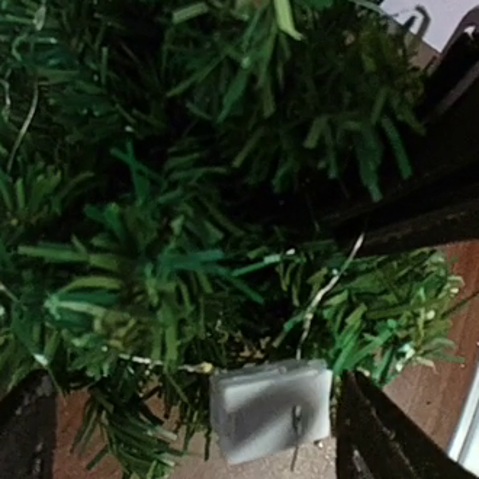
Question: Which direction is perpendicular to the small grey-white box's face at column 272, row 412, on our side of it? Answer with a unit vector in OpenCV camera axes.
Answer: [0.24, -0.07, -0.97]

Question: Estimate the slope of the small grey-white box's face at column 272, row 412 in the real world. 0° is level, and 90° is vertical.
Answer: 25°

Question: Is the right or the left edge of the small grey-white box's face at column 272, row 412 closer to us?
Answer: left

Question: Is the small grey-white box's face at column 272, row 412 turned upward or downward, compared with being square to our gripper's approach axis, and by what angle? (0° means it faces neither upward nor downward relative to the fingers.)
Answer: up by 39°

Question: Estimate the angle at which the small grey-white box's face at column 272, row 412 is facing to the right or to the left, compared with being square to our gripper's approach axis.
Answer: right by 12°

